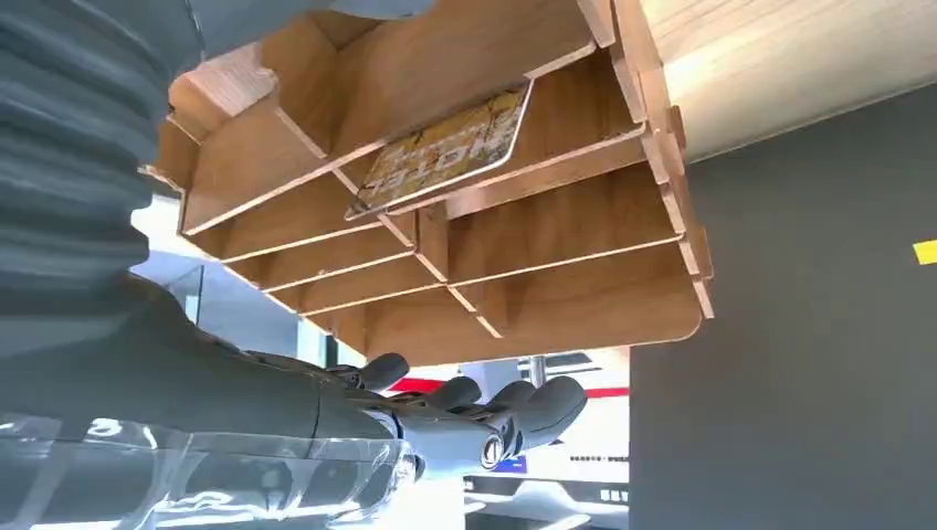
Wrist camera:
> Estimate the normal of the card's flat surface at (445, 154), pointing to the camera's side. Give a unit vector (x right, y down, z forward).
(-0.51, -0.66, -0.55)
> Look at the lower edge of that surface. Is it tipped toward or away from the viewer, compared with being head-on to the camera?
toward
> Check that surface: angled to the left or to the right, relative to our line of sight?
left
